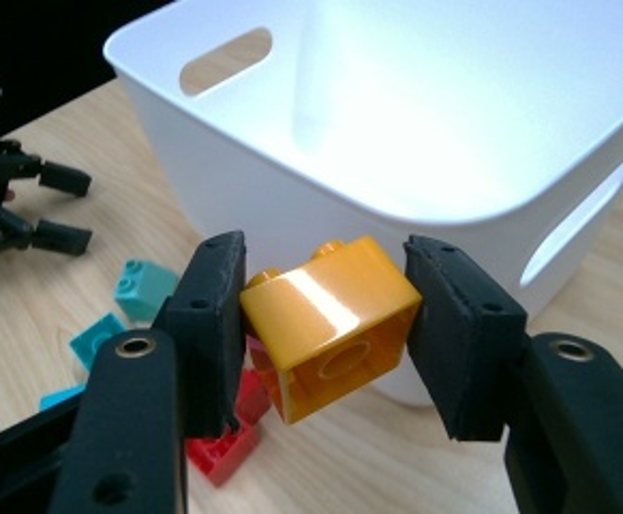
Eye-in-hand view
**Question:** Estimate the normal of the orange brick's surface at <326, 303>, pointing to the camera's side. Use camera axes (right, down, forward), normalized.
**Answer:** (0.01, -0.61, -0.79)

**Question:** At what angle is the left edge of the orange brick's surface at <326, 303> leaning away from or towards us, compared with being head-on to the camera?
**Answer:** towards us by 3 degrees

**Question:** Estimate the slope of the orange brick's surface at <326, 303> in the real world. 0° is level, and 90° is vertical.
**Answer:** 9 degrees

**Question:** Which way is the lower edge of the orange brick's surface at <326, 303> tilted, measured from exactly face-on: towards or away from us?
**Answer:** towards us

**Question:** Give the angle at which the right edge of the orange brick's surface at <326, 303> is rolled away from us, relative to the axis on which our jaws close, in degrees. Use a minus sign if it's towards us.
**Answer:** -2

